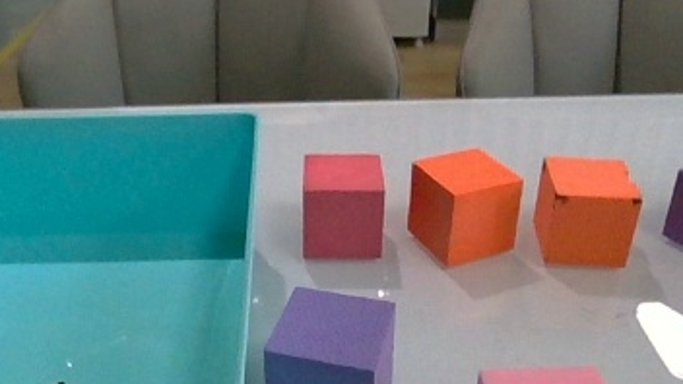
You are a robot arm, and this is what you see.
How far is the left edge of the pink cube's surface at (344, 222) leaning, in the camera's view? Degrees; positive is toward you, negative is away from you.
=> 3
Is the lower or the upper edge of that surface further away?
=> lower
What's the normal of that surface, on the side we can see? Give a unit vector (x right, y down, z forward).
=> [0.04, 0.49, -0.87]
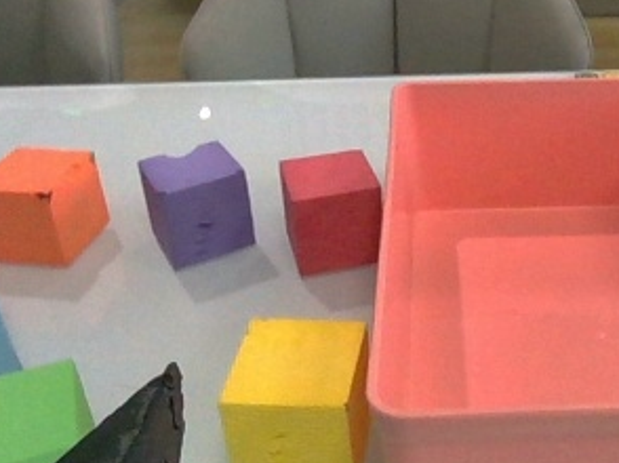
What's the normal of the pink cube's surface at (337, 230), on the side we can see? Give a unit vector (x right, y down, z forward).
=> [0.12, 0.54, -0.83]
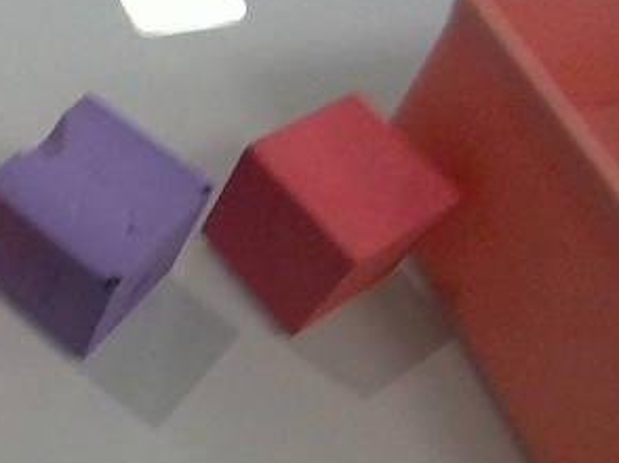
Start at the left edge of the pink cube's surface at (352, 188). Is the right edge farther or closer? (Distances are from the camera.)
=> farther
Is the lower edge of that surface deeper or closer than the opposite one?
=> closer
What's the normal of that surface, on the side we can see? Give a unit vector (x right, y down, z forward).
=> [0.39, -0.52, -0.76]
